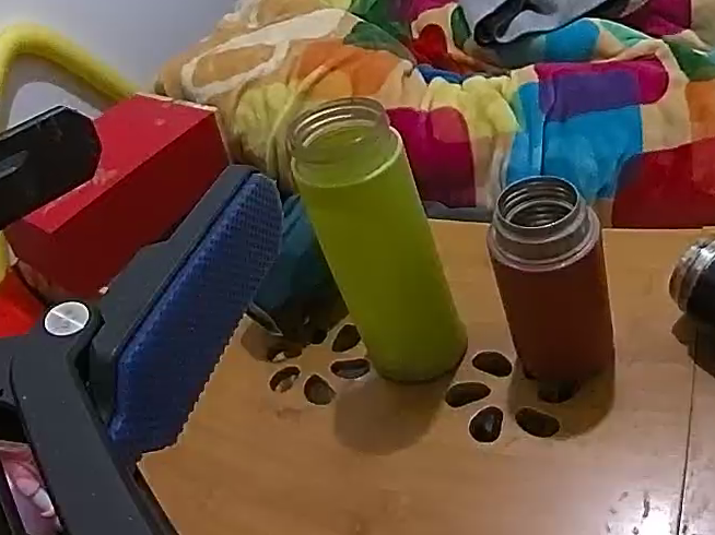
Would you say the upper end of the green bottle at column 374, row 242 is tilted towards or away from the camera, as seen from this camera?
towards
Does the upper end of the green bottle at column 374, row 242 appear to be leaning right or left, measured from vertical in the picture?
left
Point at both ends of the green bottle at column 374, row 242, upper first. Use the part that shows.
column 326, row 102 and column 430, row 378
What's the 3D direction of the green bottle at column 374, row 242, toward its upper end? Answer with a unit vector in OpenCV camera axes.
(-0.28, -0.74, -0.61)
